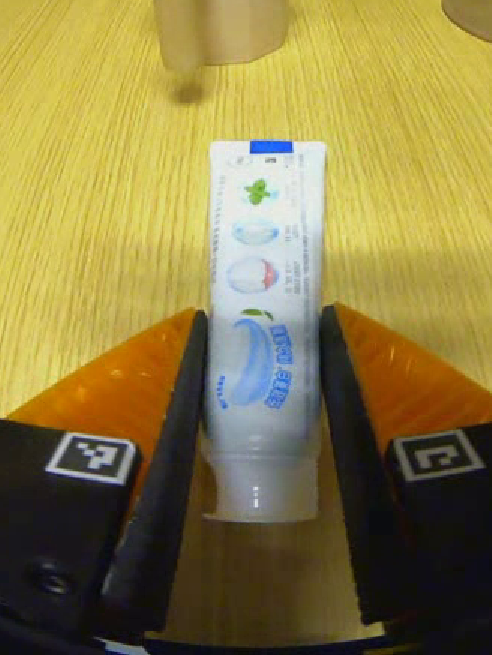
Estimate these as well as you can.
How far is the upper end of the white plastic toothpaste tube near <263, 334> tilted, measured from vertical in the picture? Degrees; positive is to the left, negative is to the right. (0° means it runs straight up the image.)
-2
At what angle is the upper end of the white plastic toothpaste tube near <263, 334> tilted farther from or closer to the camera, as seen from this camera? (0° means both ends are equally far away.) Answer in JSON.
{"direction": "farther", "degrees": 3}
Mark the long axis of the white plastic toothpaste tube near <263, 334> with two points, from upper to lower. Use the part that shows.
<270, 141> and <255, 522>
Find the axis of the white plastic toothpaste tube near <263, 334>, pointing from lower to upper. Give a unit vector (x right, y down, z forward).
[0.04, -1.00, 0.06]
